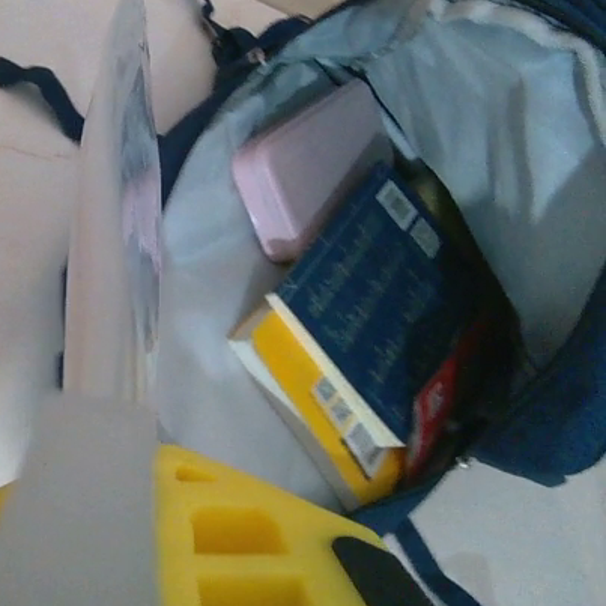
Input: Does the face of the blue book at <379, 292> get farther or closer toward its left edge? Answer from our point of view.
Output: closer
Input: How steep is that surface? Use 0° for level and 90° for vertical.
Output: 9°
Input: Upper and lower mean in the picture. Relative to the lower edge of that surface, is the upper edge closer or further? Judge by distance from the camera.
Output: further
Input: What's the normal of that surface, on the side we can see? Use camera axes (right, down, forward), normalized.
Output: [0.64, -0.26, -0.73]
